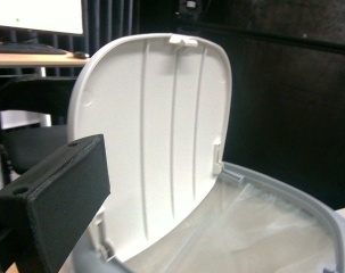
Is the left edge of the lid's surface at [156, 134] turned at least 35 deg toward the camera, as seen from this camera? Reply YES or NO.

YES

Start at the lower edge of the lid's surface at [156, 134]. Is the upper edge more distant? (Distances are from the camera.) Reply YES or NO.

NO

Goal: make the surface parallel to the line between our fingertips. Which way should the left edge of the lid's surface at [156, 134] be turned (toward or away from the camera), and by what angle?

turn it 58 deg away from the camera

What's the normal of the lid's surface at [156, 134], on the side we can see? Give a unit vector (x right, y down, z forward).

[0.78, 0.24, -0.57]

